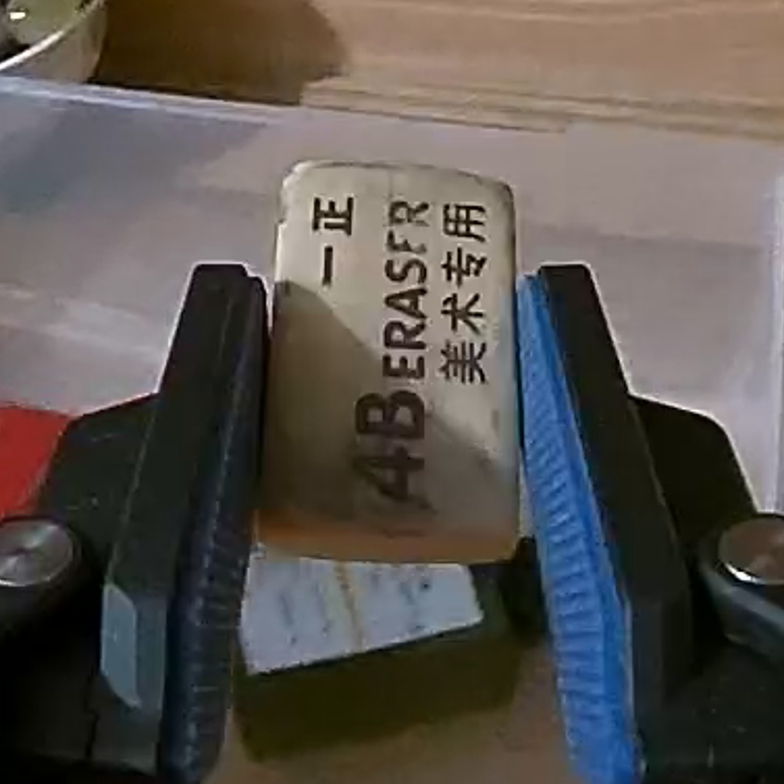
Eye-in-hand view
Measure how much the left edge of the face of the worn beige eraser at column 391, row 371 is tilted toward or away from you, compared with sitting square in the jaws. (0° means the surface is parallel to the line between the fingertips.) Toward by 7 degrees
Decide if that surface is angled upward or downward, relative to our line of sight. Up
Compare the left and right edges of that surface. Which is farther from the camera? Right
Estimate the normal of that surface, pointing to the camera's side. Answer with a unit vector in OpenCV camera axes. x=0.13, y=-0.38, z=-0.92
